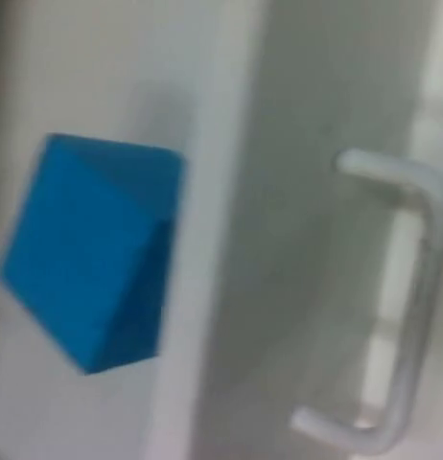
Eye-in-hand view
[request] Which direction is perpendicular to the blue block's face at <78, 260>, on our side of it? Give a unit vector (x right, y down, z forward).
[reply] [-0.68, -0.03, -0.73]
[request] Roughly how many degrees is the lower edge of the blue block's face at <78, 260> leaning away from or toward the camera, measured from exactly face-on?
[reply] 0°
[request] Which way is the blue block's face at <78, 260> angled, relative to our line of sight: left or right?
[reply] left
